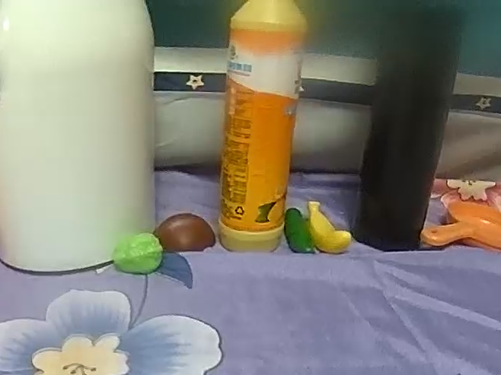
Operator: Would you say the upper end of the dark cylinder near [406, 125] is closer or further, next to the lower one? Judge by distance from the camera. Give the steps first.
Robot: Ends: upper [425, 3]; lower [384, 250]
Axis, lower to upper (right, down, forward): (0.04, -0.94, -0.34)
Result: Closer
